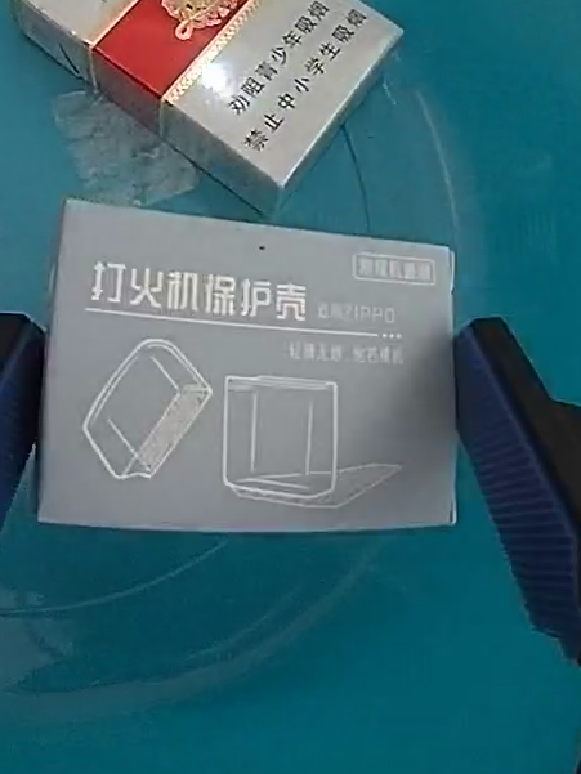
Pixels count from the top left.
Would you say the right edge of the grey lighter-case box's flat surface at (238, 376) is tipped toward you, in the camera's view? no
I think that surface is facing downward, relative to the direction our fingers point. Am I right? no
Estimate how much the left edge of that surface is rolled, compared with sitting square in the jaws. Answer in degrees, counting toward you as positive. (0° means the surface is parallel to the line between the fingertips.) 10
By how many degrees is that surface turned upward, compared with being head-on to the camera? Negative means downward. 7
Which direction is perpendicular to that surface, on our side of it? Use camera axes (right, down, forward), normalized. x=0.24, y=-0.11, z=-0.96
